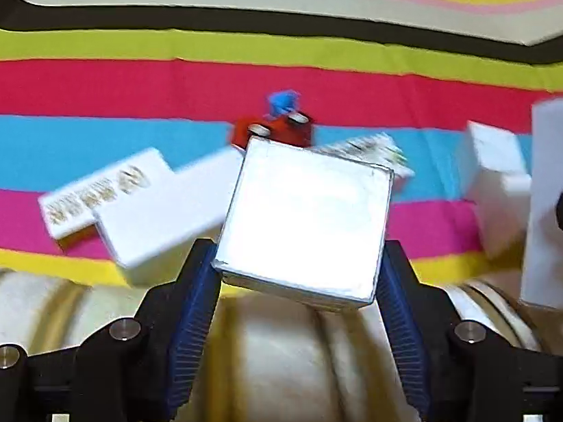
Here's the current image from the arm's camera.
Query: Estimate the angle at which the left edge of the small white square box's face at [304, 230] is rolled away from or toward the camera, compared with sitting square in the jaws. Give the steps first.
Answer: Normal (right, down, forward): [-0.01, -0.27, -0.96]
Line between the fingertips: [1.00, 0.01, -0.01]
Result: 0 degrees.
